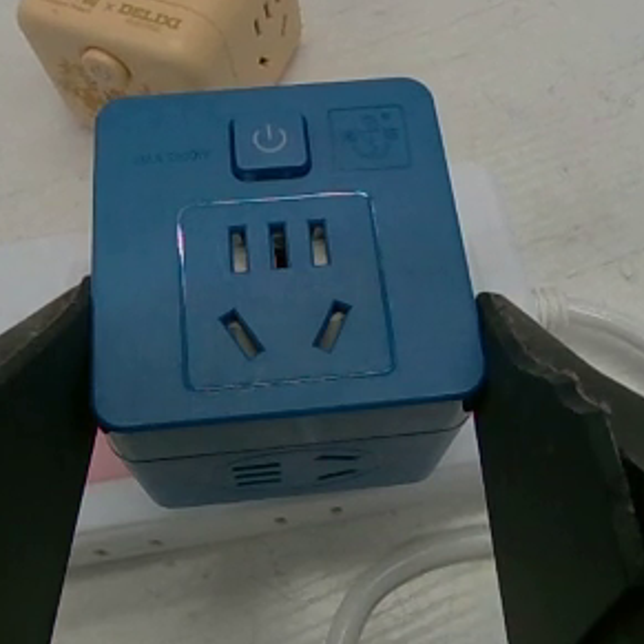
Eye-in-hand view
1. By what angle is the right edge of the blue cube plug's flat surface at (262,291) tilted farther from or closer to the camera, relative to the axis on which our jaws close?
Farther from the camera by 3°
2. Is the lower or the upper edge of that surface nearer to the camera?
The lower edge
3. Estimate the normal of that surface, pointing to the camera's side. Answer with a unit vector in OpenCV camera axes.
[0.04, -0.35, -0.94]
